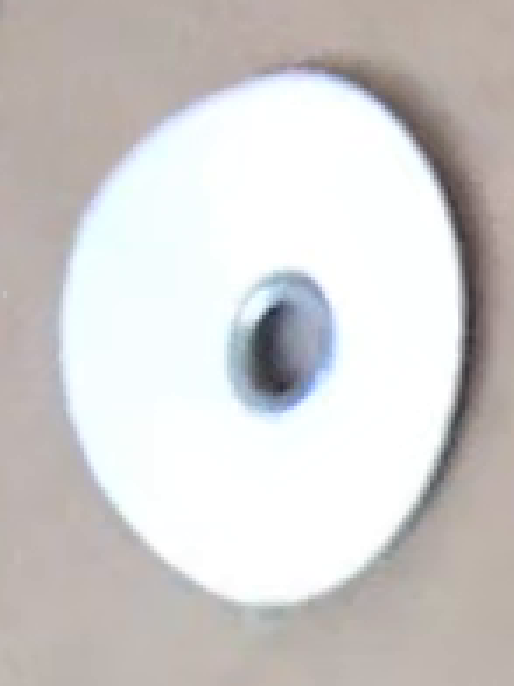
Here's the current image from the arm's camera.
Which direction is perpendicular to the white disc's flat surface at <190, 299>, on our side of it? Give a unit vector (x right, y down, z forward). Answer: x=-0.77, y=-0.20, z=-0.61
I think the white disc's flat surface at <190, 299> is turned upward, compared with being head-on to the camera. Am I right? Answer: Yes.
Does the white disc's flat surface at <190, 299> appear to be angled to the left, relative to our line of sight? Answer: Yes.
